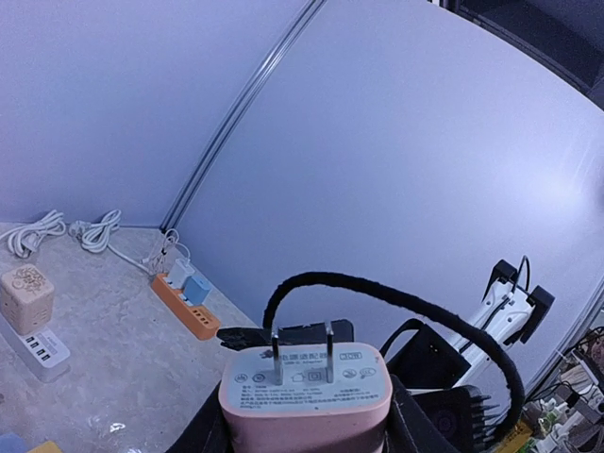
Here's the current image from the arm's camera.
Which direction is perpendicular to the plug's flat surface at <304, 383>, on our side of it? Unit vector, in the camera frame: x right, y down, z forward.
(-0.03, -0.89, -0.45)
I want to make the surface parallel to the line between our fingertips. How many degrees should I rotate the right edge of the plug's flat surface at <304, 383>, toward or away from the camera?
0 deg
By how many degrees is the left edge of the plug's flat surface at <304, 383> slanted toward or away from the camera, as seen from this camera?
Away from the camera by 2 deg
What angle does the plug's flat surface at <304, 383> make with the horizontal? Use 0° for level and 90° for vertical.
38 deg
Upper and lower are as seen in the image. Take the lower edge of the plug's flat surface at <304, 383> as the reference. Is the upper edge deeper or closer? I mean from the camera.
Deeper
